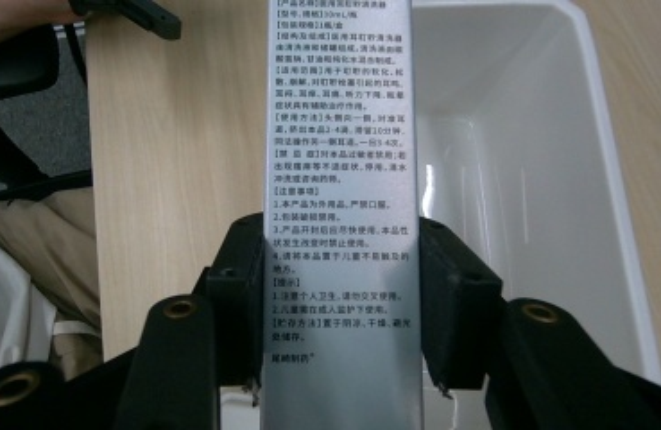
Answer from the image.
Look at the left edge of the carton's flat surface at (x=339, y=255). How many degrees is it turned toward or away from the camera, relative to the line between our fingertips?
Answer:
1° toward
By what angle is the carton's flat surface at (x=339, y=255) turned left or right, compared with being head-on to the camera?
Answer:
7° right
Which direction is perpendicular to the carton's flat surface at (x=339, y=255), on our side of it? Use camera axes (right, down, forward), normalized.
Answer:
(0.10, -0.16, -0.98)
